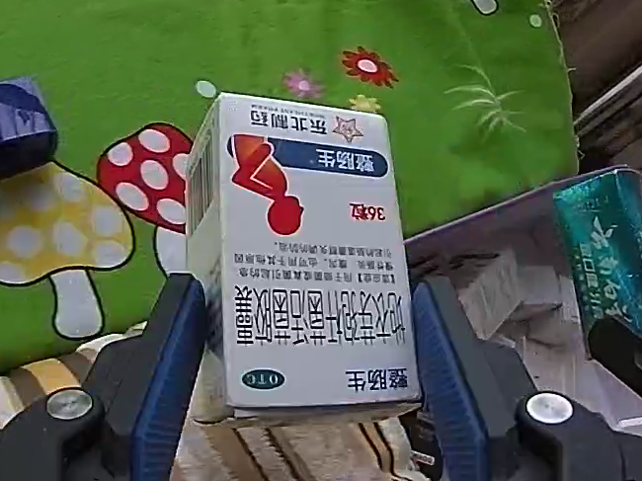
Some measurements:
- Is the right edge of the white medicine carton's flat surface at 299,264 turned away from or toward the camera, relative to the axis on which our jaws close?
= away
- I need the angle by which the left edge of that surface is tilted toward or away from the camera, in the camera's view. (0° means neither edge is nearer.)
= 20 deg toward
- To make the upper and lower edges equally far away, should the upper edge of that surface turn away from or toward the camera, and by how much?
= turn it 17 deg toward the camera
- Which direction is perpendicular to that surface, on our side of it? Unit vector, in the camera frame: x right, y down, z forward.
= x=0.36, y=-0.31, z=-0.88
